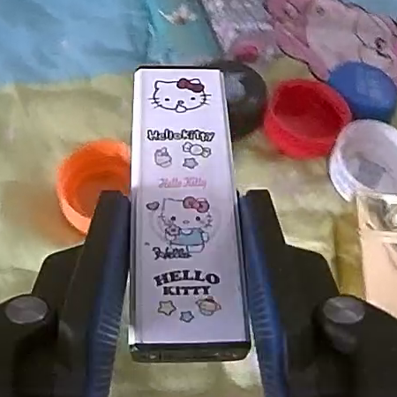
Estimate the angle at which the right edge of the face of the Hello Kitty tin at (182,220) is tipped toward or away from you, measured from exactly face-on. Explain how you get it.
Normal (right, down, forward): x=0.09, y=-0.44, z=-0.89
Result: 4 degrees away

